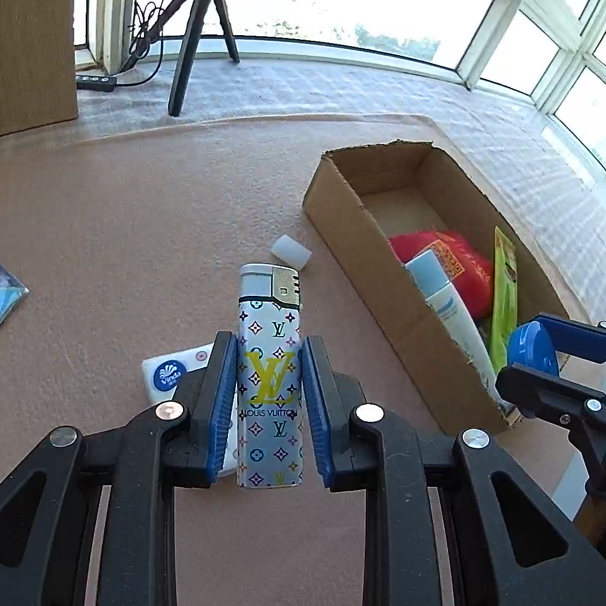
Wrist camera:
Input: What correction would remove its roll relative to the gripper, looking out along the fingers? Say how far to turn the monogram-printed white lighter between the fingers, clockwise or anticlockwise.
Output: turn it 1° clockwise
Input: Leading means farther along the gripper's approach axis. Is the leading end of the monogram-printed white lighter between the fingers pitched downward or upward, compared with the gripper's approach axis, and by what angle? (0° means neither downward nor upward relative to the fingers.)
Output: 49° upward
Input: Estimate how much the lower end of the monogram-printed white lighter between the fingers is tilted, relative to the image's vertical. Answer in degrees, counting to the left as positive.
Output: -1
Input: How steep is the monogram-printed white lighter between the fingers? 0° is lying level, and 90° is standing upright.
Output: 11°
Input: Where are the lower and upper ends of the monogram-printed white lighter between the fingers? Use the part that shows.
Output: (273, 488) and (269, 263)
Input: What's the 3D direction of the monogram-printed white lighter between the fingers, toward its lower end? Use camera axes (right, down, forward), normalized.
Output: (0.05, 0.96, -0.29)
